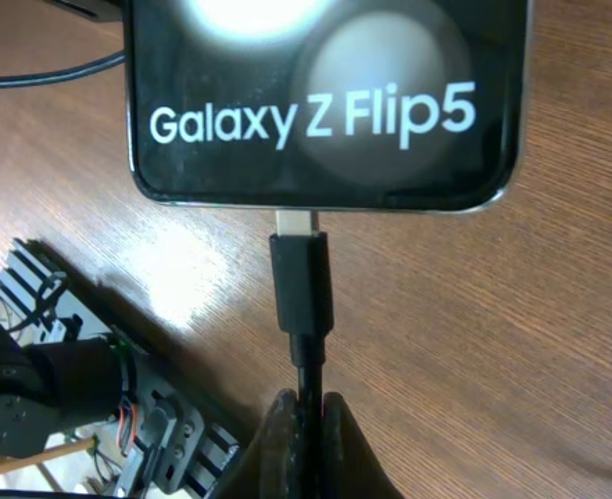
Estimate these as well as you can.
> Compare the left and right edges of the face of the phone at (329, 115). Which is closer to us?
The right edge.
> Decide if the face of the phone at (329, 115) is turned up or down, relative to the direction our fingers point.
Up.
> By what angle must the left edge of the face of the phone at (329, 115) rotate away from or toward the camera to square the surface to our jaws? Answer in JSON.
{"turn": "toward", "degrees": 22}
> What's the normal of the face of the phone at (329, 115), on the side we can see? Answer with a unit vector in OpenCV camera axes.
[-0.41, 0.16, -0.90]
